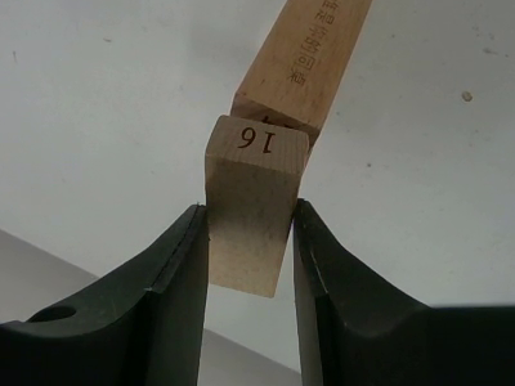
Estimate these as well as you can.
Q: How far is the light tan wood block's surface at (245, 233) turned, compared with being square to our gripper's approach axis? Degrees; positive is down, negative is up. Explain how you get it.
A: Normal (right, down, forward): (-0.23, 0.73, -0.64)
Fingers: (0.01, -0.82, 0.57)
Result: -7
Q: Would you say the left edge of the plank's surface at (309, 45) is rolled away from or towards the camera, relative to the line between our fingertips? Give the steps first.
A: Normal (right, down, forward): (0.19, -0.44, -0.88)
Line between the fingertips: (1.00, -0.01, -0.03)
Result: towards
